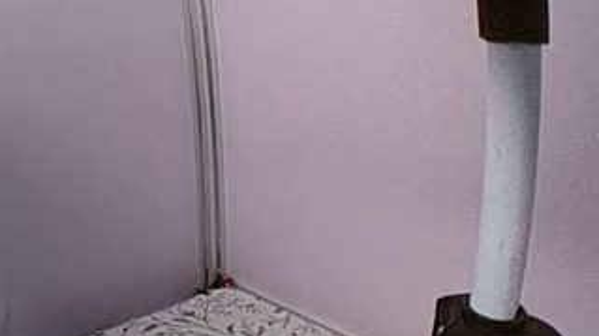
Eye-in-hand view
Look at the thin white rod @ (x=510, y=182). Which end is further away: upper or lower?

lower

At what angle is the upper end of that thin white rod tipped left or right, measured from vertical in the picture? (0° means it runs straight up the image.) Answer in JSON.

{"direction": "right", "degrees": 5}

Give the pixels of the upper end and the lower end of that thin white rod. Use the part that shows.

(x=515, y=43) and (x=491, y=318)

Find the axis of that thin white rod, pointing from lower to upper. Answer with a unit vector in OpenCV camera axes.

x=0.01, y=-0.97, z=-0.23

